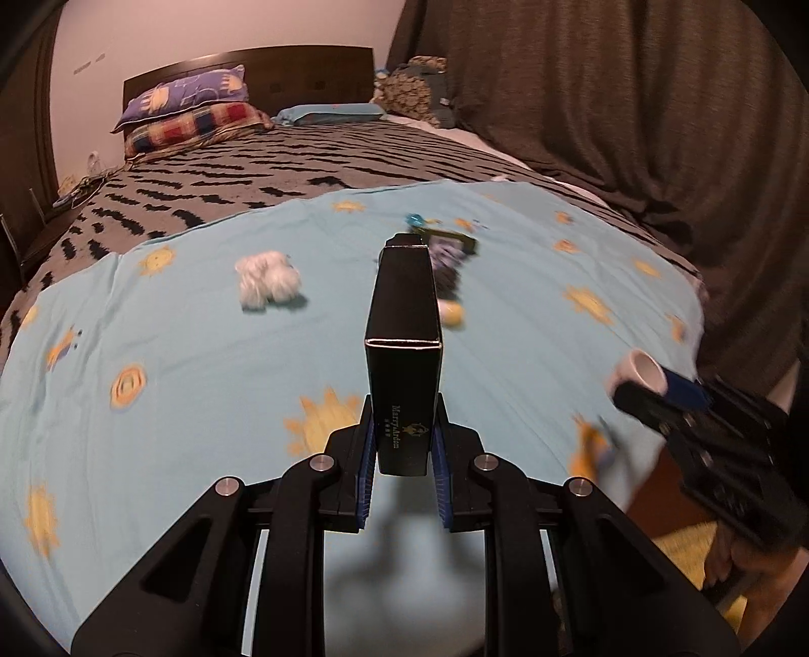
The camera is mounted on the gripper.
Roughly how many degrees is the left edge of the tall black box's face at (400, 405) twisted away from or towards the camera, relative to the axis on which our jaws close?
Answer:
Away by 6°.
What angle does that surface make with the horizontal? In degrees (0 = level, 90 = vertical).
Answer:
83°.
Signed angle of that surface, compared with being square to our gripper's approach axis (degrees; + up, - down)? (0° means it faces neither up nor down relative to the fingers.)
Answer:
-20
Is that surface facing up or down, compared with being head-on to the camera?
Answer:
Down.
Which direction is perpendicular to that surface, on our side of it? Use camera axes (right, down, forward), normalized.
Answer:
x=-0.10, y=0.58, z=-0.81
